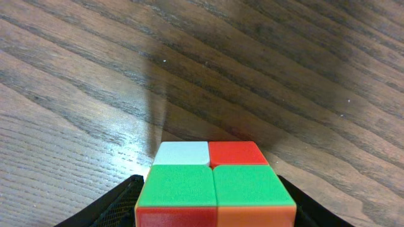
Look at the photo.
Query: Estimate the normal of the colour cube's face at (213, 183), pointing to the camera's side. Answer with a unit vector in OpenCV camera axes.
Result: [0.02, -0.95, -0.32]
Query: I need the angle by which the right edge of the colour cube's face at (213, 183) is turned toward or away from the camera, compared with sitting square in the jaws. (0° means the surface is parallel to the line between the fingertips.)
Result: 1° away
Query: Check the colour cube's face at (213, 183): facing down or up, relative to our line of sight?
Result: Up
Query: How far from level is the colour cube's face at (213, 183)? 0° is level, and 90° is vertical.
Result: 87°
